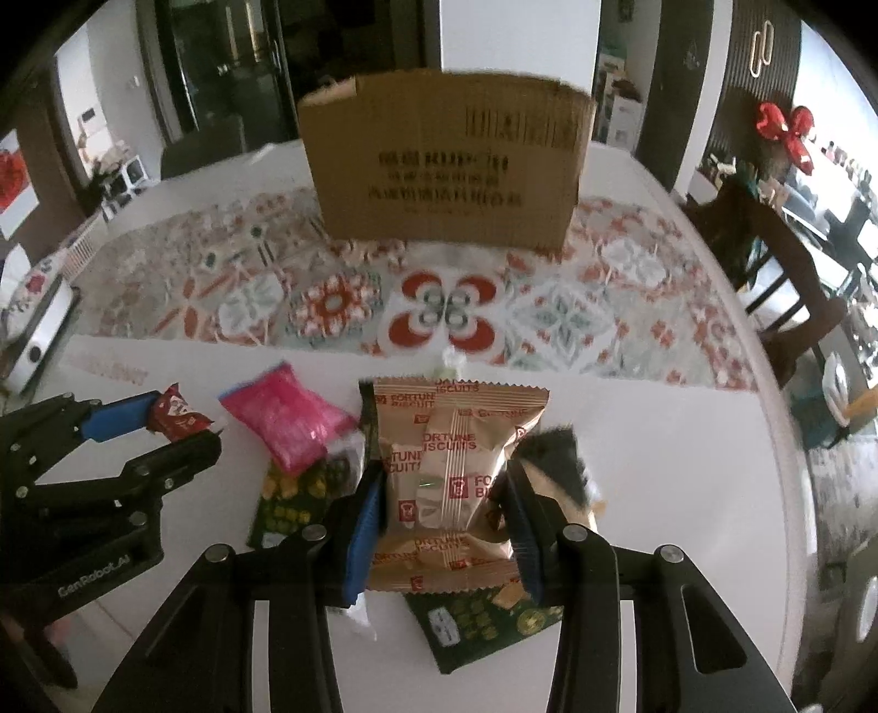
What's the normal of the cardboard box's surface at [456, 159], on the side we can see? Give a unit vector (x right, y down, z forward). [-0.15, 0.82, -0.56]
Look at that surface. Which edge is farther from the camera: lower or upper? Lower.
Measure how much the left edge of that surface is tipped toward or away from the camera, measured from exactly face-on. 7° away.
